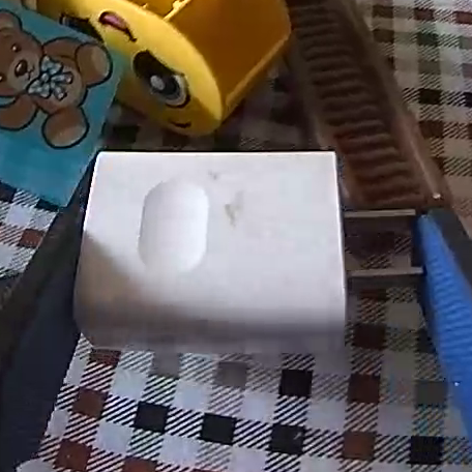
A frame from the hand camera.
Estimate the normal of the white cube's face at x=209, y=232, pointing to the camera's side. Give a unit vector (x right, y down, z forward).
[-0.07, -0.44, -0.90]
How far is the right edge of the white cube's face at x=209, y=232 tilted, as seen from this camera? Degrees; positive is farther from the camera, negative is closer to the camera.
-6
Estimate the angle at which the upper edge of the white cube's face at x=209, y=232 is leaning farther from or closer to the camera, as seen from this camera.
farther from the camera by 26°
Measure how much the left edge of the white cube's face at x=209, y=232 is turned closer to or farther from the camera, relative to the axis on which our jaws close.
farther from the camera by 3°
